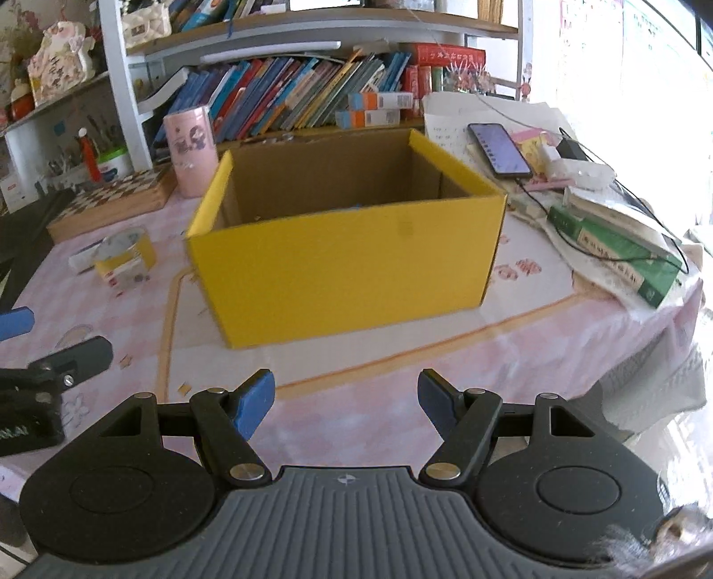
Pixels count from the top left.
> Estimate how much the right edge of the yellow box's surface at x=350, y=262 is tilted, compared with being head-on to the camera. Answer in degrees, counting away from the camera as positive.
14
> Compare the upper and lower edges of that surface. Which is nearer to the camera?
Upper
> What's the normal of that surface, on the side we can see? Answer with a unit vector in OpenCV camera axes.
(0.21, 0.64, -0.74)
